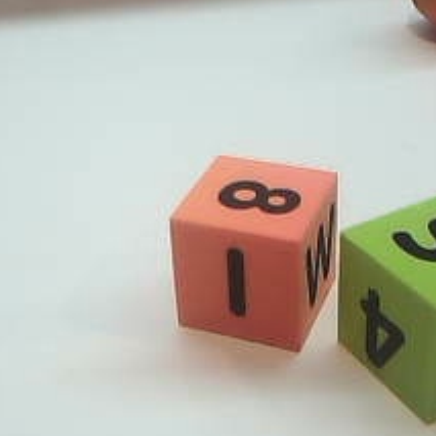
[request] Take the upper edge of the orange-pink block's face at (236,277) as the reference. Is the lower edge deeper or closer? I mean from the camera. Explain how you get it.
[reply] Normal (right, down, forward): (-0.35, 0.51, -0.78)
Result: Deeper
